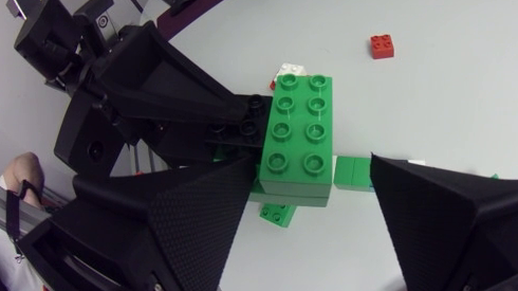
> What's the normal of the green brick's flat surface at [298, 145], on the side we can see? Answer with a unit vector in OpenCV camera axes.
(-0.24, -0.41, -0.88)
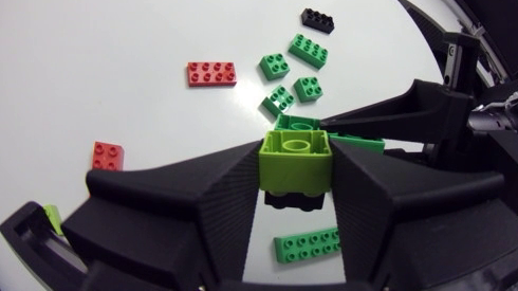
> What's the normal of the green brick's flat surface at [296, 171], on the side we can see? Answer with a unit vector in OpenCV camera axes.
(-0.14, 0.39, -0.91)
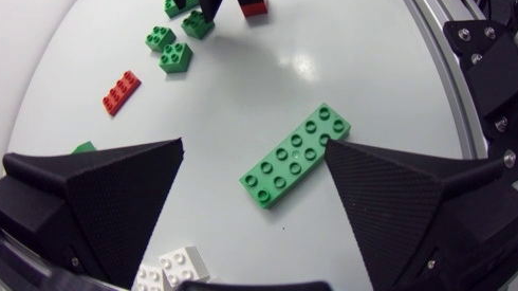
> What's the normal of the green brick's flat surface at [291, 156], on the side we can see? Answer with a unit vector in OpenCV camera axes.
(-0.24, -0.28, -0.93)
